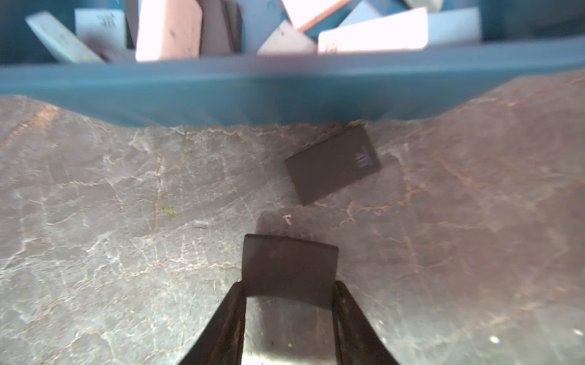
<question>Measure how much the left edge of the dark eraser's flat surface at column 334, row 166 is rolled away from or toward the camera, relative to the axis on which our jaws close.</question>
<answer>3 deg away</answer>
